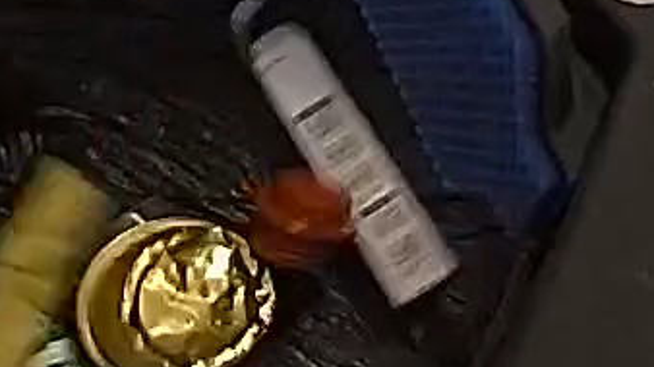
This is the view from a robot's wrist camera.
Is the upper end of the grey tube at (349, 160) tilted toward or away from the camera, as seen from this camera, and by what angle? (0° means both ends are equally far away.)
away from the camera by 2 degrees
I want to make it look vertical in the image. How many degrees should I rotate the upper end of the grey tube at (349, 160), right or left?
turn it right by 33 degrees
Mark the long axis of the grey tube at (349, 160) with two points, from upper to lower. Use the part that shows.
(265, 30) and (431, 288)
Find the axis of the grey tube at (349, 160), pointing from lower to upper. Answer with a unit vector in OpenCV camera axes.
(-0.53, -0.85, 0.03)
